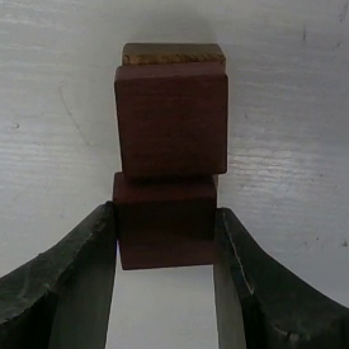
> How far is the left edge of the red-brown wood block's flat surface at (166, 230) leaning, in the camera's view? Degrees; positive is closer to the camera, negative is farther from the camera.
4
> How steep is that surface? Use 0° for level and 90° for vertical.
3 deg
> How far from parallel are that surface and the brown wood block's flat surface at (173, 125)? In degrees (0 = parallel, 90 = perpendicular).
3 deg
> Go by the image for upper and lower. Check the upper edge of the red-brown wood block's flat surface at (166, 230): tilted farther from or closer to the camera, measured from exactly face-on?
closer
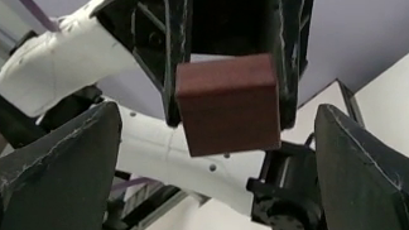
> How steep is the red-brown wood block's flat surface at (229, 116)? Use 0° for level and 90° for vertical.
82 deg
